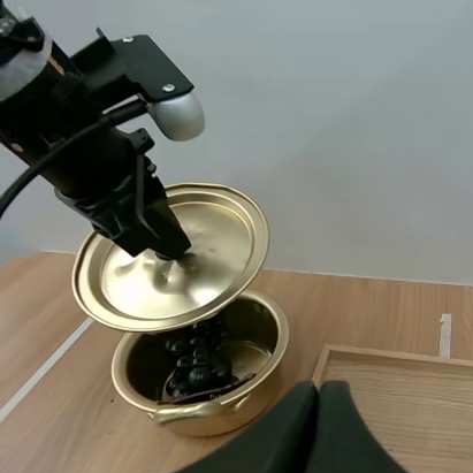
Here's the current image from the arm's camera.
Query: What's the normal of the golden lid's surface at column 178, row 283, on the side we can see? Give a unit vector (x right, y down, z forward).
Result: [-0.20, -0.68, -0.70]
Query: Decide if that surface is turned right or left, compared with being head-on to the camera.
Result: Left.
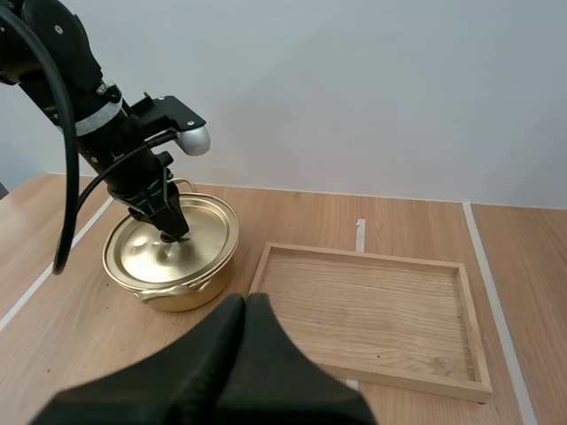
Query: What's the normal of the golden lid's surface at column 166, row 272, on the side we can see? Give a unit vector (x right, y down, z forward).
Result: [-0.08, -0.74, -0.67]
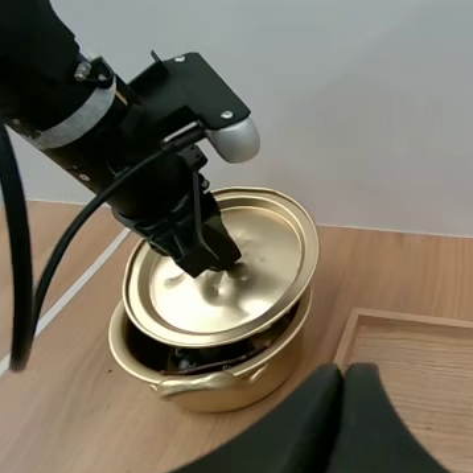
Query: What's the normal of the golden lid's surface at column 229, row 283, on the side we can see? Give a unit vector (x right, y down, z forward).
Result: [-0.31, -0.66, -0.68]
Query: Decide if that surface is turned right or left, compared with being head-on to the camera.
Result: Left.
